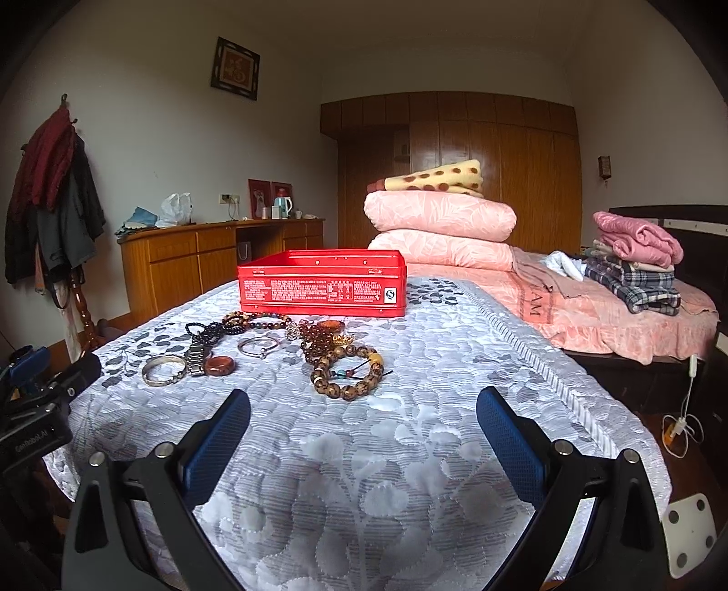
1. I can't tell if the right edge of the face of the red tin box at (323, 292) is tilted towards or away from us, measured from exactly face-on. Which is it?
towards
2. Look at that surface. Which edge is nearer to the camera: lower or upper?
upper
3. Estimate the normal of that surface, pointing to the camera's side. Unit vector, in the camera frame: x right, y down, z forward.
(-0.08, 0.25, -0.97)
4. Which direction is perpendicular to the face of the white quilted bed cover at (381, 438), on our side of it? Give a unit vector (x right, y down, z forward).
(0.00, -0.97, -0.25)
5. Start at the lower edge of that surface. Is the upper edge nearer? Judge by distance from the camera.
nope
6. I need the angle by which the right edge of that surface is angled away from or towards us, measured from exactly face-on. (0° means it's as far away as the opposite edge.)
2° away
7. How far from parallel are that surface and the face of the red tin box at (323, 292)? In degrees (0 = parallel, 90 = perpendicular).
90°
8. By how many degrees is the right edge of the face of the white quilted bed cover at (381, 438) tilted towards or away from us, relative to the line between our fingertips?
0°
